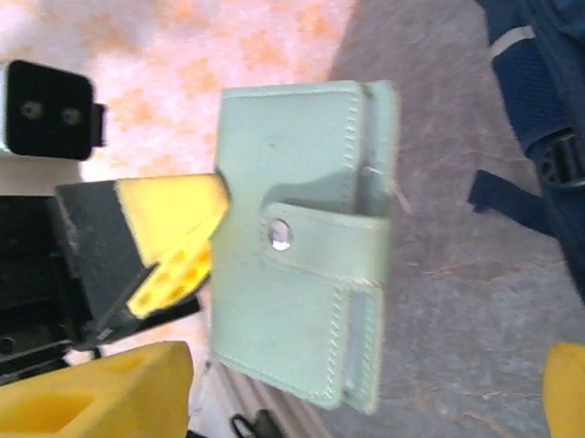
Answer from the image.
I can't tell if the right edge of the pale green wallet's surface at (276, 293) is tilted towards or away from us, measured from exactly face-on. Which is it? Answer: towards
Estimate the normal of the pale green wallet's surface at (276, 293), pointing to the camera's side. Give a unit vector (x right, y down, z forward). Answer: (-0.71, 0.01, -0.71)
